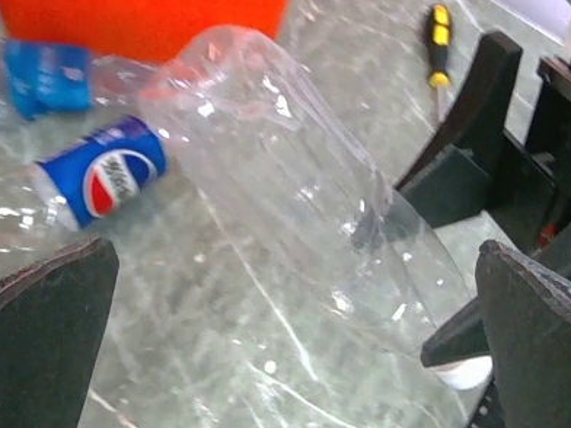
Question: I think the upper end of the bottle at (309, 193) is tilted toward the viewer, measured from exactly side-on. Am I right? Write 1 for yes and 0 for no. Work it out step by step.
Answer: Ends: upper (178, 52); lower (440, 335)
Axis, lower to upper (right, down, forward): x=-0.62, y=-0.63, z=-0.46
Result: 1

